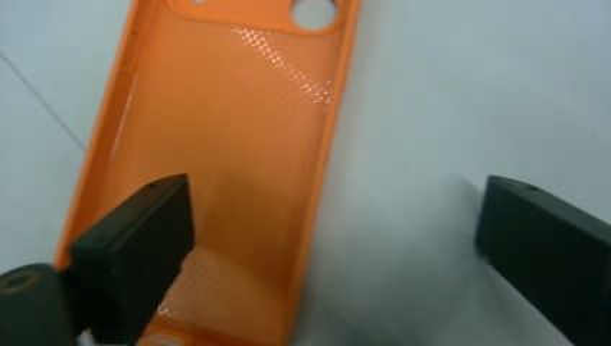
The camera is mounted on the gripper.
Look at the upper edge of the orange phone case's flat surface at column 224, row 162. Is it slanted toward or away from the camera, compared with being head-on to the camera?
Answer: away
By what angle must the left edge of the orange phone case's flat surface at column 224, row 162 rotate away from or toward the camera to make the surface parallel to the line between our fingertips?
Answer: turn it 4° toward the camera
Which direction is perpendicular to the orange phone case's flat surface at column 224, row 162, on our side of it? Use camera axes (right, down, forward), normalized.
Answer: (-0.07, -0.16, -0.98)
